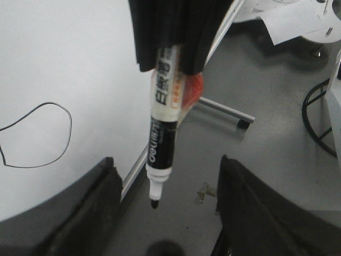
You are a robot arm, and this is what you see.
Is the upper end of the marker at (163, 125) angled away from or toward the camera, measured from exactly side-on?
Toward.
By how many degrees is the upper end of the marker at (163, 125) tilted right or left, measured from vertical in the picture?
Right by 5 degrees.
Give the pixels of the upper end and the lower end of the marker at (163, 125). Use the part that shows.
(171, 44) and (156, 208)
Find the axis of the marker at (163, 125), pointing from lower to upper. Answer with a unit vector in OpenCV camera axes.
(0.09, -0.94, -0.33)
